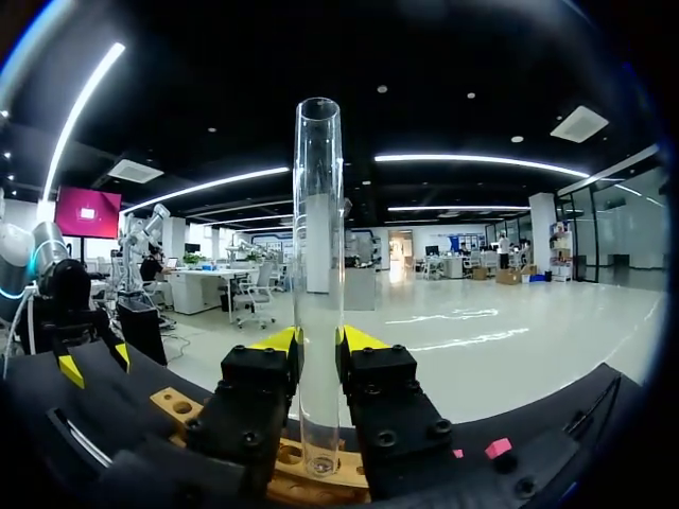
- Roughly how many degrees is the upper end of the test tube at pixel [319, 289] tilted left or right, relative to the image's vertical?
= 0 deg.
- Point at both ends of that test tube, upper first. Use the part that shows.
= [321, 98] and [321, 475]
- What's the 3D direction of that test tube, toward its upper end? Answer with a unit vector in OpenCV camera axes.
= x=0.00, y=-1.00, z=0.04
